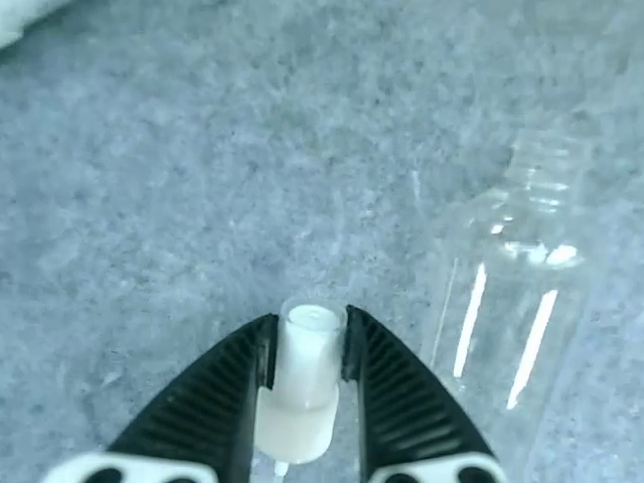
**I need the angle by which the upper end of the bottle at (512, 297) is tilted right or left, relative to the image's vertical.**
Right by 13°

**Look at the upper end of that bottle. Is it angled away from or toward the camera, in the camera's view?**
Toward the camera

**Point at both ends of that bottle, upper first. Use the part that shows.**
(549, 131) and (475, 467)

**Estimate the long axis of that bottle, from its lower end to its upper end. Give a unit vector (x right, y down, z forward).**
x=0.05, y=-0.93, z=-0.36

